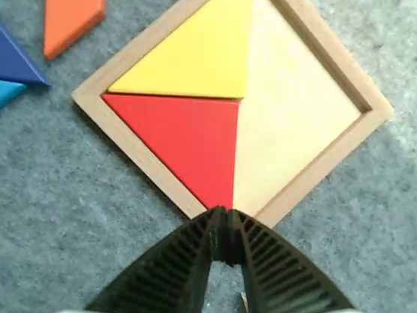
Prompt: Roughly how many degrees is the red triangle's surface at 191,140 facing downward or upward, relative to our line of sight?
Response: 2° downward

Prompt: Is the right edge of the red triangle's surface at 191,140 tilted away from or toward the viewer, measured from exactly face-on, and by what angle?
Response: 0°

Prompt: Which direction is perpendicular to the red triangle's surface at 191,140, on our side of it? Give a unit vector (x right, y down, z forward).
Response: x=0.04, y=0.08, z=-1.00

